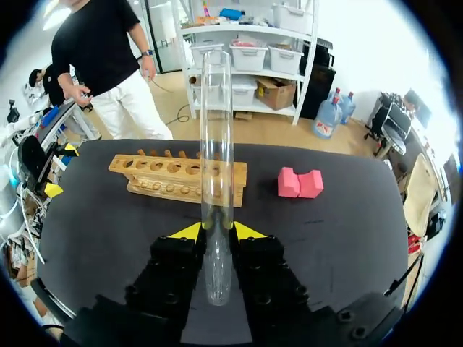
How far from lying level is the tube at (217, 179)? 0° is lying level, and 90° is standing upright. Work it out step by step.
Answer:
Ends: upper (218, 51); lower (218, 305)
Axis, lower to upper (right, down, forward): (0.00, -1.00, -0.02)
Up: (0.02, -0.55, -0.84)
Result: 34°
